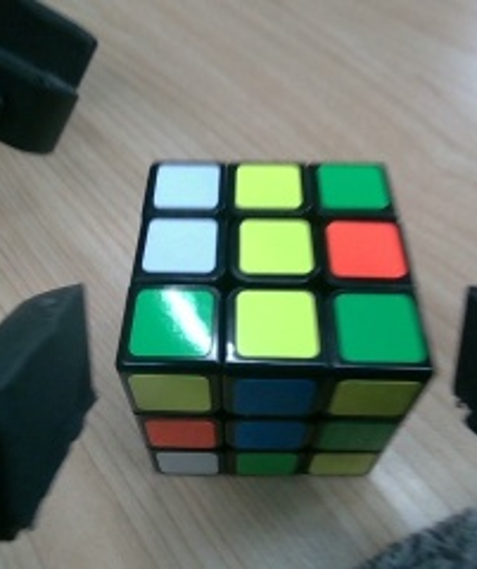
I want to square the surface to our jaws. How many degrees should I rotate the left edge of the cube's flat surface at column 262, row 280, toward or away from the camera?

0 degrees

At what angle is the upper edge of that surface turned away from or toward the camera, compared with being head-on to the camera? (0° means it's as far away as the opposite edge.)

38 degrees away from the camera

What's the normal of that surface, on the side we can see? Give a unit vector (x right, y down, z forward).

(0.01, -0.60, -0.80)

